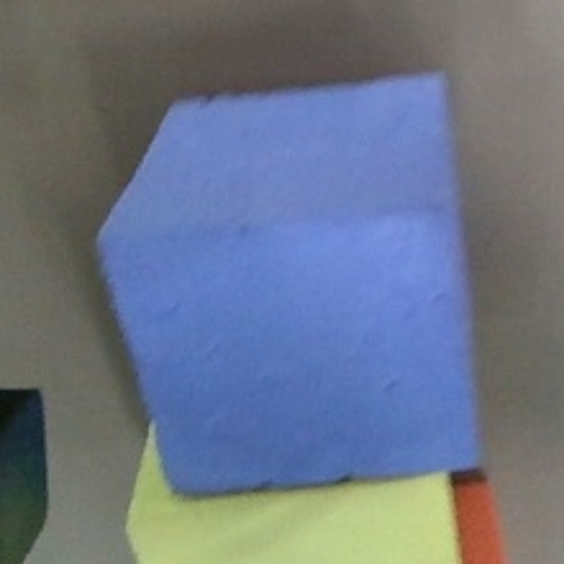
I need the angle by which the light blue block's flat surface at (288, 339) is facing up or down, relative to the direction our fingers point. down by 18 degrees
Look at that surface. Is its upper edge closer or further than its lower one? closer
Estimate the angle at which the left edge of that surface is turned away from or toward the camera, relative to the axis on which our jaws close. away by 4 degrees
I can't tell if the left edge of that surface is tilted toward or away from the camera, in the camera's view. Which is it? away
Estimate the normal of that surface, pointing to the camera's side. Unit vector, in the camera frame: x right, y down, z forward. x=-0.17, y=0.57, z=-0.80
